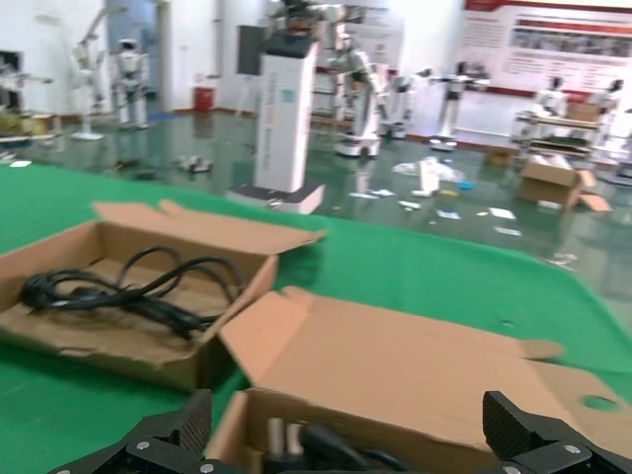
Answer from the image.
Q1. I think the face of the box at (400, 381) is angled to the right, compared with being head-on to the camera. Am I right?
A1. Yes.

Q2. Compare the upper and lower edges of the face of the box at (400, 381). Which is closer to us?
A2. The lower edge.

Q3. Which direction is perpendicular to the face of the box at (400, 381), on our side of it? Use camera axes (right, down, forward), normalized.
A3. [0.14, -0.98, -0.17]

